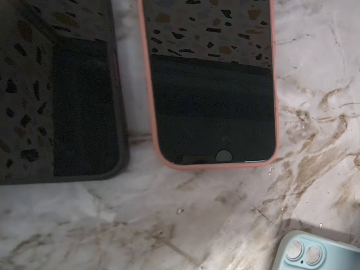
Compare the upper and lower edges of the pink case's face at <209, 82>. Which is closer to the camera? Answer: the lower edge
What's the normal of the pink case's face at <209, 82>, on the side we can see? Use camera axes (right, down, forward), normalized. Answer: x=-0.07, y=-0.15, z=-0.99
